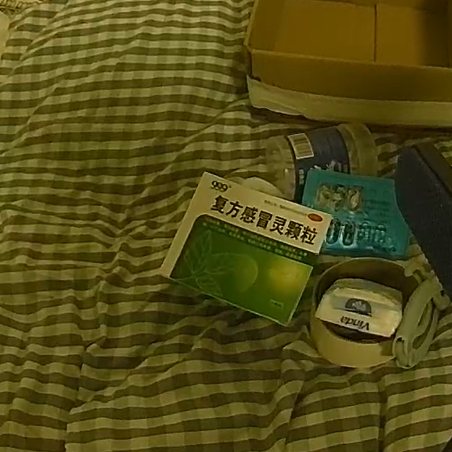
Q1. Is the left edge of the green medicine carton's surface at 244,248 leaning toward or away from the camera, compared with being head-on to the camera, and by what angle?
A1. 6 degrees away

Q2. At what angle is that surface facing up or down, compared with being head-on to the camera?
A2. 5 degrees up

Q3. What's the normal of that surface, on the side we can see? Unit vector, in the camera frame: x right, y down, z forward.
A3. [-0.14, -0.13, -0.98]

